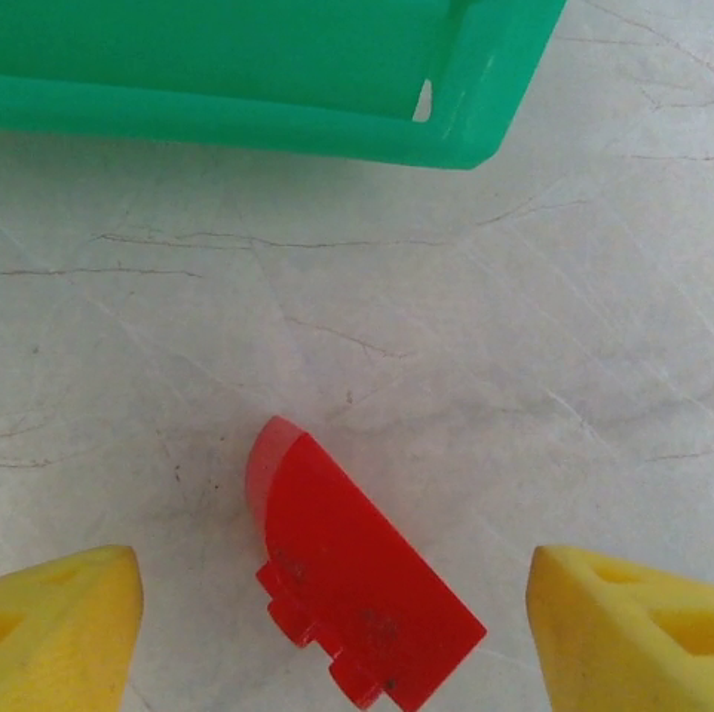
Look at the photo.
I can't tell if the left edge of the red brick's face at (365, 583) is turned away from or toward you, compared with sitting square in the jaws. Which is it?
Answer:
Toward me
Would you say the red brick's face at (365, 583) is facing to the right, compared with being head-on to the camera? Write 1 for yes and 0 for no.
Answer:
1
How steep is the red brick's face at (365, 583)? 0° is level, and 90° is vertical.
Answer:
3°
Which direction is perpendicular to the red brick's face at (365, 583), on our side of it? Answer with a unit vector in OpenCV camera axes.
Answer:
[0.26, 0.02, -0.96]
